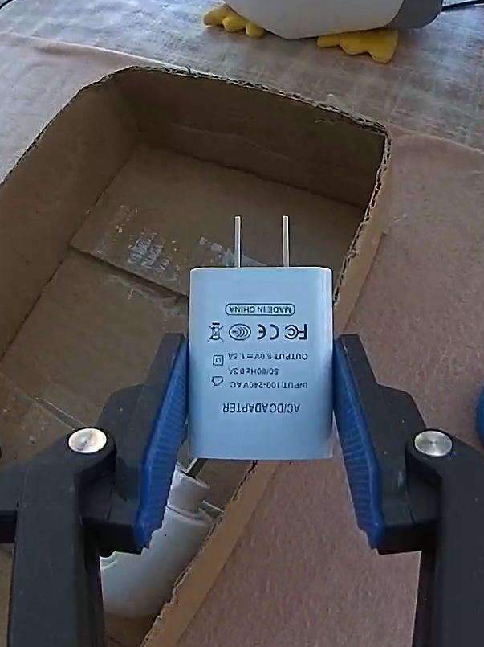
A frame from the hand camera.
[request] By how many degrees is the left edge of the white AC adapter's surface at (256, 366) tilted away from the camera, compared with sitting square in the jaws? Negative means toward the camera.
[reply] 2
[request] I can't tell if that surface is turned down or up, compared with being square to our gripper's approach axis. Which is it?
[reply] Up
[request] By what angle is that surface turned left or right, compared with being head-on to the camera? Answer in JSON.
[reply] {"direction": "left", "degrees": 2}
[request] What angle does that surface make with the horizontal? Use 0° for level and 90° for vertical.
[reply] 20°
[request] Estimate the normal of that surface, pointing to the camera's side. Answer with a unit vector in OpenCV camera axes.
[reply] x=-0.06, y=-0.06, z=-1.00
